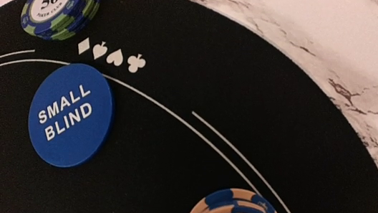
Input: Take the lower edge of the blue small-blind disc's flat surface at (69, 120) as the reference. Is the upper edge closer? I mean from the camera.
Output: No.
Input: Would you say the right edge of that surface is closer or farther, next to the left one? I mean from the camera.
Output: Closer.
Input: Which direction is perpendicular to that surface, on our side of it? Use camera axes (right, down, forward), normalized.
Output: [-0.11, -0.24, -0.96]
